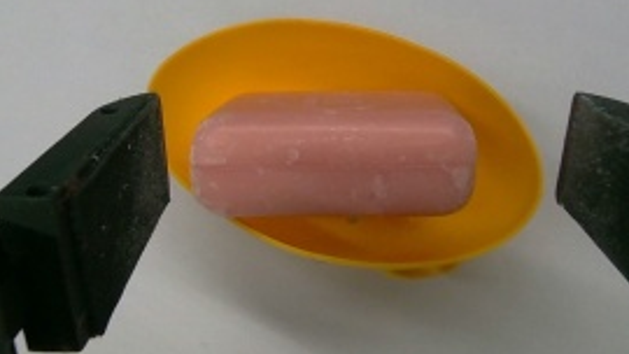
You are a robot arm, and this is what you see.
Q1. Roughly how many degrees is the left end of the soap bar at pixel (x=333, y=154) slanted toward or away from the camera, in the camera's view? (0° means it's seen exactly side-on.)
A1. away from the camera by 2 degrees

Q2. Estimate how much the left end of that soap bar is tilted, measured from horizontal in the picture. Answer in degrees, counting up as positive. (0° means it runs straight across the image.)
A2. 0

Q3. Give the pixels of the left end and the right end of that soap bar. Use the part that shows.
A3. (x=191, y=154) and (x=476, y=155)

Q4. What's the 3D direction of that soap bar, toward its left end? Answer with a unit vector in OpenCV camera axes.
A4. [-1.00, -0.01, 0.07]

